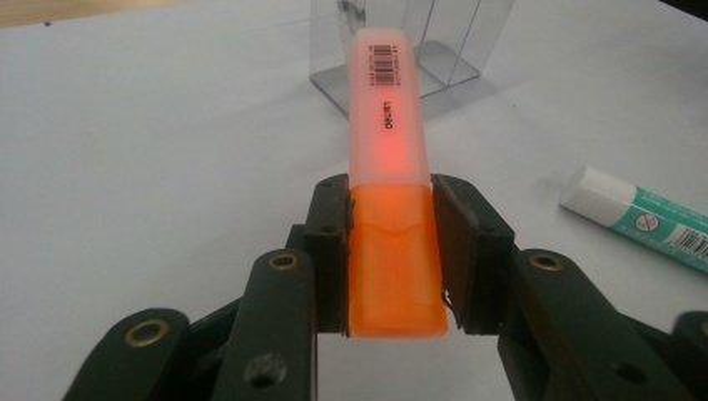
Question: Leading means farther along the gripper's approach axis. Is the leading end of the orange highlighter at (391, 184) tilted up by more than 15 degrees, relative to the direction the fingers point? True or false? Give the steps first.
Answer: Ends: upper (384, 26); lower (398, 337)
Axis, lower to upper (right, down, forward): (0.02, -0.83, 0.56)
Fingers: (0.00, -0.30, 0.95)
Result: True

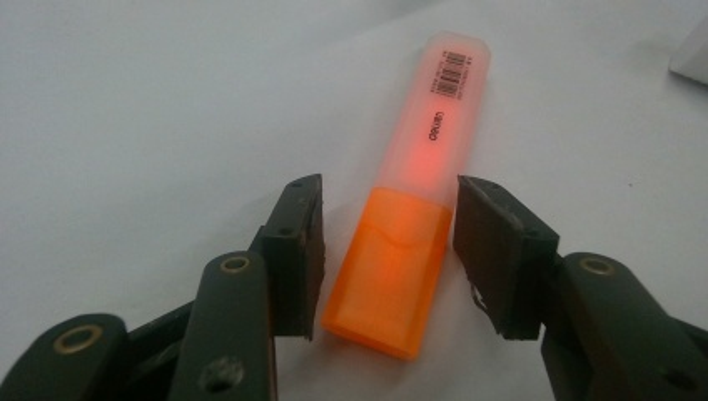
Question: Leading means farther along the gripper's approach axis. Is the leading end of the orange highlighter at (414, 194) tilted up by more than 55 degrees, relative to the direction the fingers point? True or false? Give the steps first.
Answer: Ends: upper (464, 36); lower (366, 344)
Axis, lower to upper (right, down, forward): (0.34, -0.81, 0.48)
Fingers: (0.00, -0.30, 0.95)
Result: False

